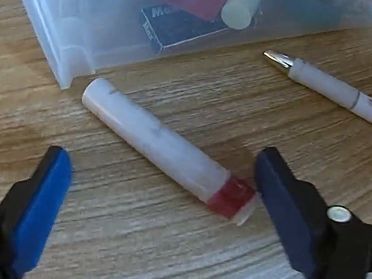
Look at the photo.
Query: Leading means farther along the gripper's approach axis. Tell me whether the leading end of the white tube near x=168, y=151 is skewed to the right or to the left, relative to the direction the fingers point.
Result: Left
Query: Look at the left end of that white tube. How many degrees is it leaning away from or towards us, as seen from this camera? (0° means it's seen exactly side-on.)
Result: 14 deg away
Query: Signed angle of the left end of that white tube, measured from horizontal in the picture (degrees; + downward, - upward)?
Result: -38
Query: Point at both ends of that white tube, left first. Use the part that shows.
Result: x=87, y=86 and x=251, y=212
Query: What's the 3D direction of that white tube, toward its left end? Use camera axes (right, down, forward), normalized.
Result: [-0.78, -0.59, 0.19]
